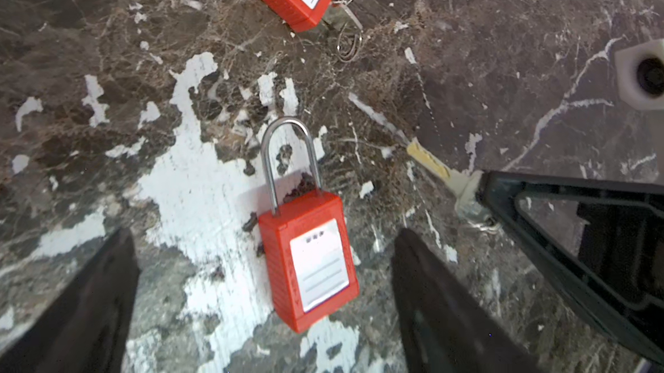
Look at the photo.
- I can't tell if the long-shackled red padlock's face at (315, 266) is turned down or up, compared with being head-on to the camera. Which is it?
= Down.
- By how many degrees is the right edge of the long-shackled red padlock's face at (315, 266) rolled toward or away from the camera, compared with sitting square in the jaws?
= Away by 26°.
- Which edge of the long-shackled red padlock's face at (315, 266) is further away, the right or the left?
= Right.
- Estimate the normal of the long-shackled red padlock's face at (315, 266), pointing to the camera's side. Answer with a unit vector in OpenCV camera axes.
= (0.60, 0.16, -0.78)
